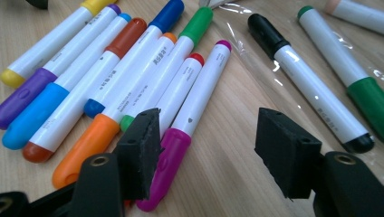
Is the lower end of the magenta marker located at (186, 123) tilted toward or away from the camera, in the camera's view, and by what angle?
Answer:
29 degrees toward the camera
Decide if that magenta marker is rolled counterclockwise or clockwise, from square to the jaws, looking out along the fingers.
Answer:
Clockwise
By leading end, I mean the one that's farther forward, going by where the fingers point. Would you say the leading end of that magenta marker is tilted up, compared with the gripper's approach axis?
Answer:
Yep
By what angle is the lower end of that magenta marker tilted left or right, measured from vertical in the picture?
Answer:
24 degrees left
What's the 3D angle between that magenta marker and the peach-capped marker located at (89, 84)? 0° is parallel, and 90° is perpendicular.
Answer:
3 degrees
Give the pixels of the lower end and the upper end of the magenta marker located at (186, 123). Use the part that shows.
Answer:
(146, 211) and (224, 39)
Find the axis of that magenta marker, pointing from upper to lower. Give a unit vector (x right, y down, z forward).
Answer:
x=-0.37, y=0.80, z=-0.47
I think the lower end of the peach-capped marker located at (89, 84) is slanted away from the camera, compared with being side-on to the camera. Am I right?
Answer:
Nope
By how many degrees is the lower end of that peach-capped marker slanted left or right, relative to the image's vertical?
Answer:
38 degrees left
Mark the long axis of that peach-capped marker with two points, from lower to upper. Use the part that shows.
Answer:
(30, 160) and (141, 18)
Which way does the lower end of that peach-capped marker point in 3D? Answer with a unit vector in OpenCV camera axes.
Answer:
x=-0.38, y=0.82, z=-0.42
